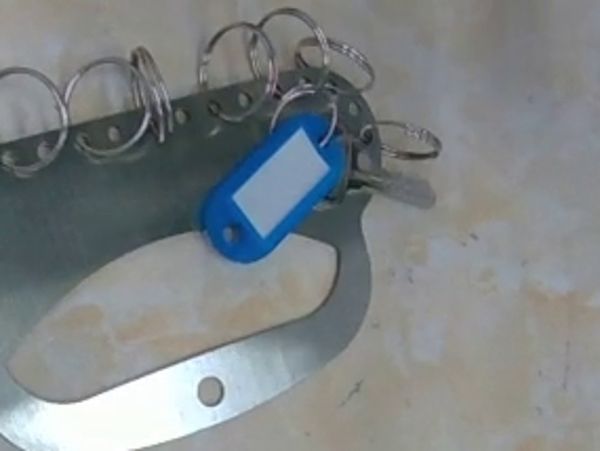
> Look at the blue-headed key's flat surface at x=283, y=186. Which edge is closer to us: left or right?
left
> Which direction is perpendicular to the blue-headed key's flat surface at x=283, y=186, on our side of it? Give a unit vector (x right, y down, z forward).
[0.56, -0.19, -0.80]
